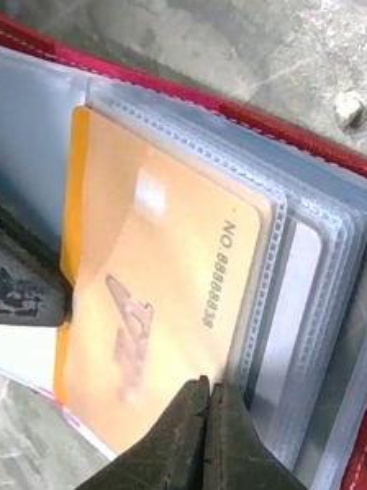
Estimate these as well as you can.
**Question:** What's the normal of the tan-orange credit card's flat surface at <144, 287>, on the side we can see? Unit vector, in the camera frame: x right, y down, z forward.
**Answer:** x=-0.69, y=0.24, z=-0.68

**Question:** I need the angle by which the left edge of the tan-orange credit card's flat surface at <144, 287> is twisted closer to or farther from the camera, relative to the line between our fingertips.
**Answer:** 39° farther

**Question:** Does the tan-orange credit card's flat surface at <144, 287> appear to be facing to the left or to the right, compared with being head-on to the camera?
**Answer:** left

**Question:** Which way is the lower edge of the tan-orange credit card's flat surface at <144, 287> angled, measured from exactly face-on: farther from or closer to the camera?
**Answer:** farther

